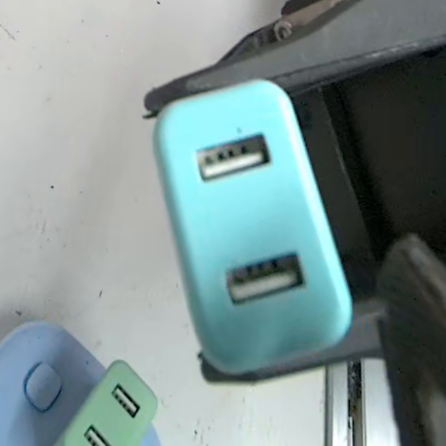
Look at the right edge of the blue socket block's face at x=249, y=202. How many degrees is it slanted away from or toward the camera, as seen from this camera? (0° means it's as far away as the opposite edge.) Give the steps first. Normal (right, down, forward): (0.06, 0.10, -0.99)
Result: 6 deg away from the camera
